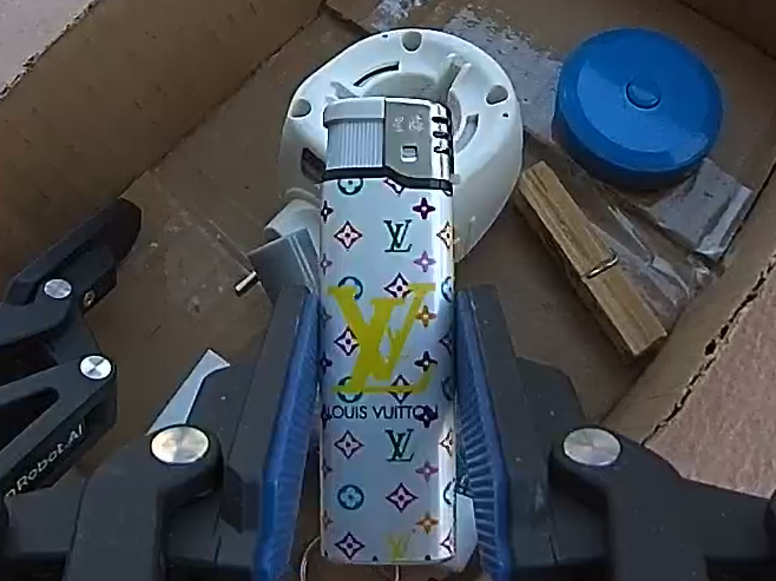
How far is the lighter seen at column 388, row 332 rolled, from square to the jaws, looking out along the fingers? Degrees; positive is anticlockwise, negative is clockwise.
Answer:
0
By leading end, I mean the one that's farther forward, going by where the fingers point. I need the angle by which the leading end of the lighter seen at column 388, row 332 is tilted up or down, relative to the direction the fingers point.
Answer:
up by 60°
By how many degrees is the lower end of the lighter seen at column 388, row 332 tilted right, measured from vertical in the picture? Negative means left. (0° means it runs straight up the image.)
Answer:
0
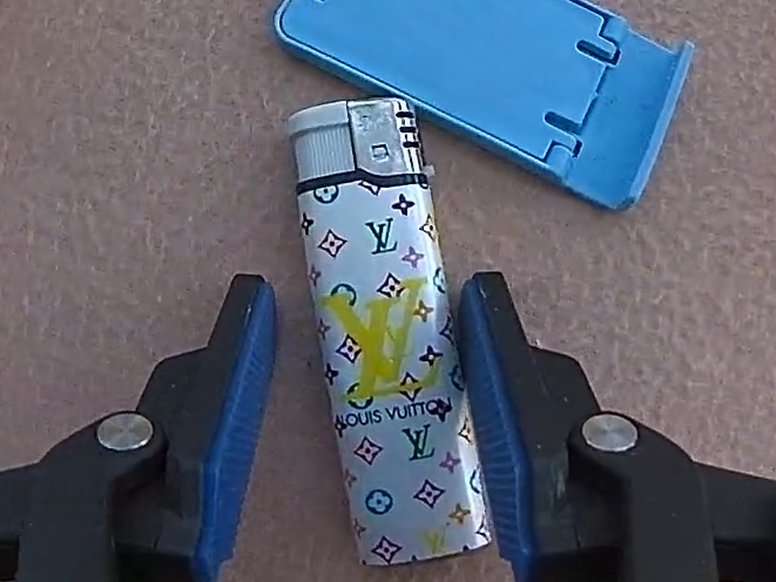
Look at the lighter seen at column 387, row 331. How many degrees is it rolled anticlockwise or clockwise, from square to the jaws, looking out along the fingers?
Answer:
anticlockwise by 10°
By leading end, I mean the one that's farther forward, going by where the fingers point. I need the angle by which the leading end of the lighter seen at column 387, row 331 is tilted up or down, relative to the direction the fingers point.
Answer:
up by 59°
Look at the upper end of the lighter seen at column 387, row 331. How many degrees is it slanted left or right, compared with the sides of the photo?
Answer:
left by 9°
